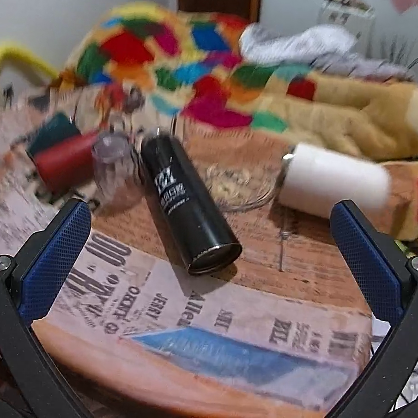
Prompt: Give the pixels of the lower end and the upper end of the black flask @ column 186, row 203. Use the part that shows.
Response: column 219, row 270 and column 154, row 134

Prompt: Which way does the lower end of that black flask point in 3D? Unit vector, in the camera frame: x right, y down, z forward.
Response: (0.41, 0.76, -0.51)

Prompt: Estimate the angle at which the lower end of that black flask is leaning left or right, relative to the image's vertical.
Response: Right by 26 deg.

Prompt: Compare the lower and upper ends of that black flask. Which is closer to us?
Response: The lower end.

